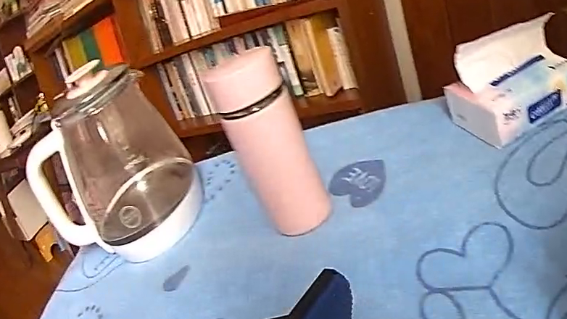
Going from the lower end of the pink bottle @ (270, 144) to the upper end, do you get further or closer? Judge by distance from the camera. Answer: Closer.
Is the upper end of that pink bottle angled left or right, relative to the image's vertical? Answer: Left.
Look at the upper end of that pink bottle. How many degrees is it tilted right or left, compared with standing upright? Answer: 0 degrees.
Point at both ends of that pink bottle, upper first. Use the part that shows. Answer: (236, 55) and (310, 229)
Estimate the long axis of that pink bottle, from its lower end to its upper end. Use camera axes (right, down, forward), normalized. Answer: (-0.38, -0.82, -0.42)
